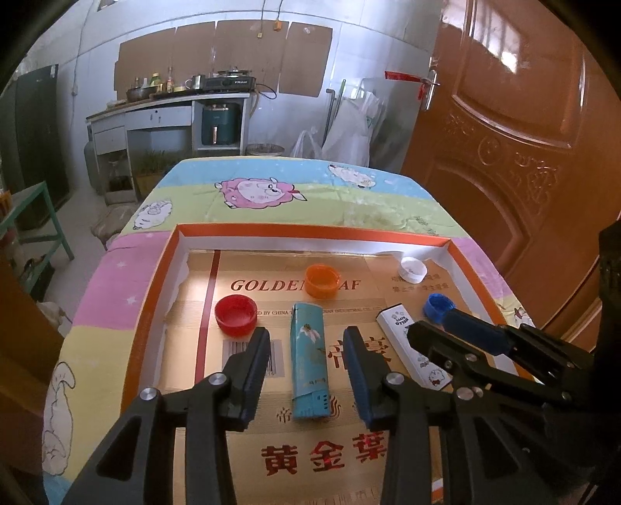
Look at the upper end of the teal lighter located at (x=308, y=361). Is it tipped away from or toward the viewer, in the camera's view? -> Away from the viewer.
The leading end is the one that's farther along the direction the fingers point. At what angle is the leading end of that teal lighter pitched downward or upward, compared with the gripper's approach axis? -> Upward by 31 degrees.
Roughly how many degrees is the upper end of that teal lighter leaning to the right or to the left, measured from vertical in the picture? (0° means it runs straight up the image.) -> To the left by 1 degree.
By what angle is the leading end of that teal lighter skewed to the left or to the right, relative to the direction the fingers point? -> To the left by 1 degree.
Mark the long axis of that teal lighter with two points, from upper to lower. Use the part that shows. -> (x=307, y=302) and (x=310, y=418)
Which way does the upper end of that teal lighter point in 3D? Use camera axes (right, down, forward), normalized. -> x=-0.03, y=-0.66, z=0.75
